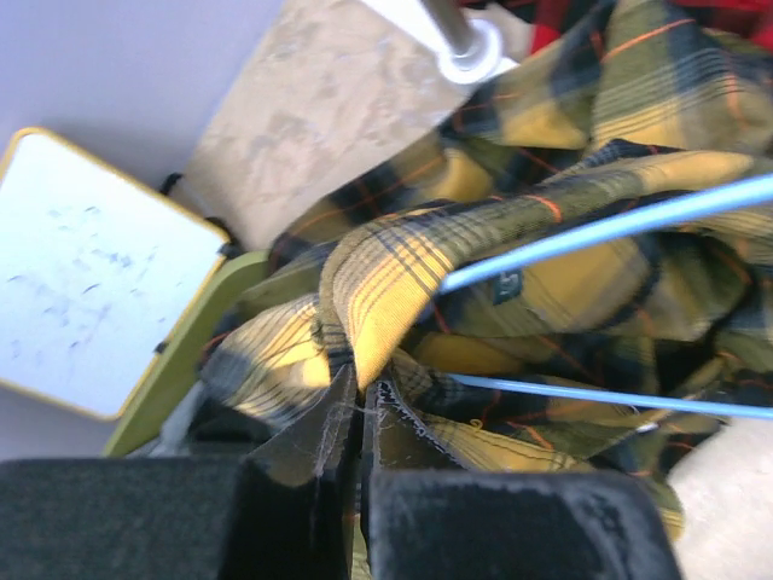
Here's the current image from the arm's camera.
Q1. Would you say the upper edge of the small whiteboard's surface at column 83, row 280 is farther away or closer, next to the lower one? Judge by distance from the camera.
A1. closer

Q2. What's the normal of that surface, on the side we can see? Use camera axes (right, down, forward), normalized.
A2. [0.16, 0.46, -0.87]

